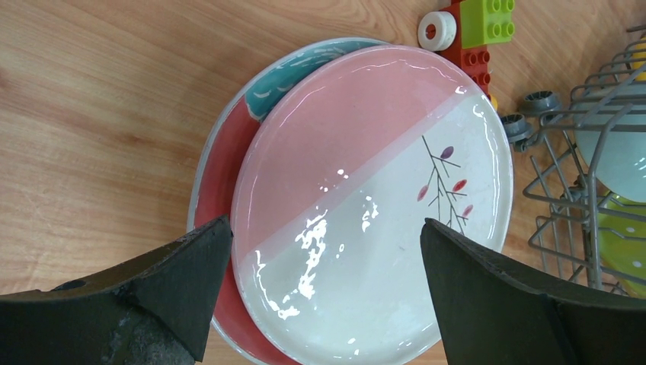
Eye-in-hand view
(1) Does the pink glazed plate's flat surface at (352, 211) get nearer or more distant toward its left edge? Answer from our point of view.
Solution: Nearer
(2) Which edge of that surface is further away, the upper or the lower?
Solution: Lower
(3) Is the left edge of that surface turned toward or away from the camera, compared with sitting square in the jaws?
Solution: Toward
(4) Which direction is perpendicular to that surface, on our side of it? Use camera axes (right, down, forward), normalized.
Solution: x=0.42, y=0.14, z=-0.90
